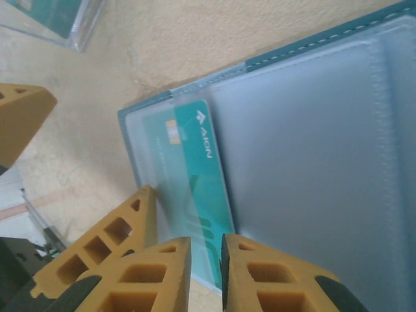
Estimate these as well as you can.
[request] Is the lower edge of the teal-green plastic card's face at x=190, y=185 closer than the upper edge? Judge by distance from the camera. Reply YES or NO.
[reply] NO
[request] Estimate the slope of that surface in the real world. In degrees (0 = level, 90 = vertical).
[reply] 2°.
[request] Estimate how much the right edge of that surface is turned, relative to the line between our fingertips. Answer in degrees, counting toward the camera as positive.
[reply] 46
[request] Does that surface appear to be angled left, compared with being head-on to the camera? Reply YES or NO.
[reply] YES
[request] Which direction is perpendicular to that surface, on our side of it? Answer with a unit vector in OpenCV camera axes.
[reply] (-0.73, 0.24, -0.64)
